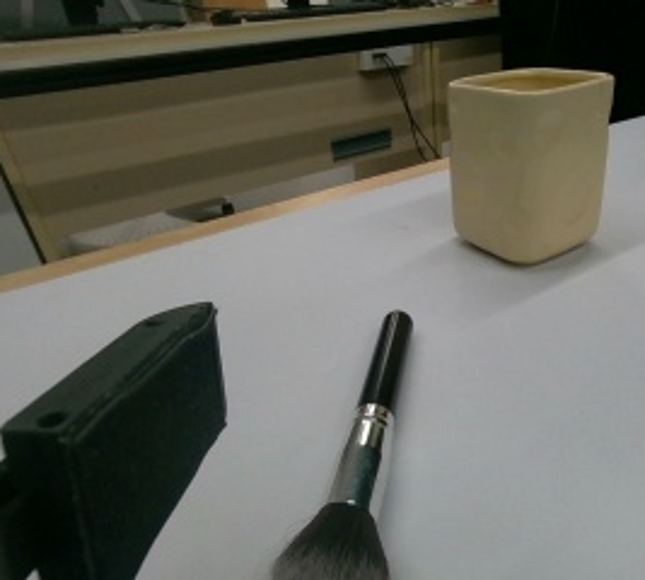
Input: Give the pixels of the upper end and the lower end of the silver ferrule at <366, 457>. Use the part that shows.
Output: <378, 406> and <353, 511>
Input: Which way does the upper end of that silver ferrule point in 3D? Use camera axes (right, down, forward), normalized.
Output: [0.25, -0.47, 0.84]
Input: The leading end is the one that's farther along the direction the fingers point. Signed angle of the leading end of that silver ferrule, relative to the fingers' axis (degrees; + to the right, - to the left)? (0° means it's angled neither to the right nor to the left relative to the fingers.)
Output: 6
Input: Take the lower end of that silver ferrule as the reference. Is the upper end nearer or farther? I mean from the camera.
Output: farther
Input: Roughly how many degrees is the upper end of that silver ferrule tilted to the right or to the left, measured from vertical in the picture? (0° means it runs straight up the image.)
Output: to the right by 14°
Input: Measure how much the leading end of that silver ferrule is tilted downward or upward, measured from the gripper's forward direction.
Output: upward by 11°
